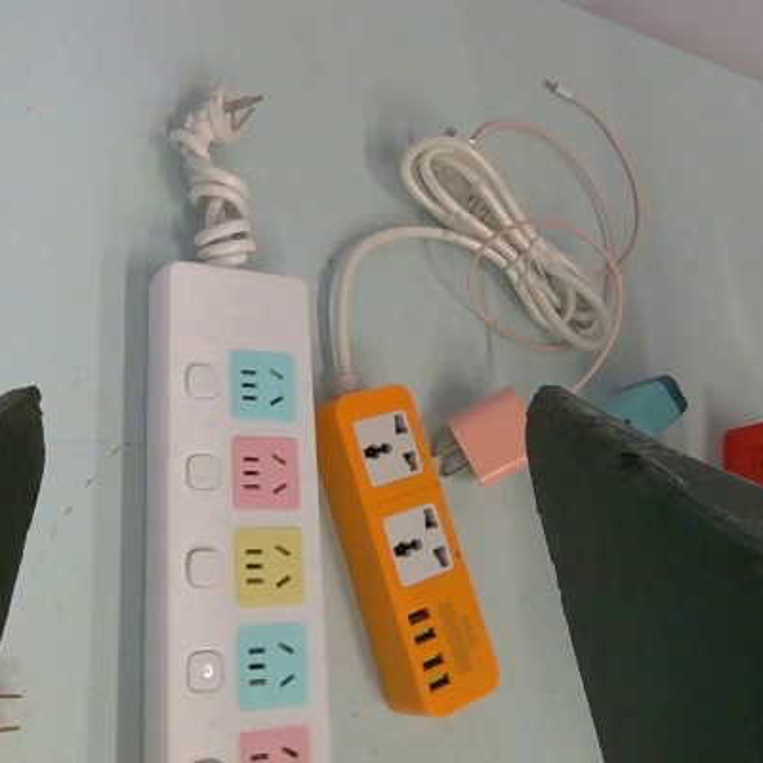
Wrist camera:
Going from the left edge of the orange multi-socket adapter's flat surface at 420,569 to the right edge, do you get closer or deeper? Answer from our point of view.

deeper

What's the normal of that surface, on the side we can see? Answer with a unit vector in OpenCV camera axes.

x=0.53, y=-0.25, z=-0.81

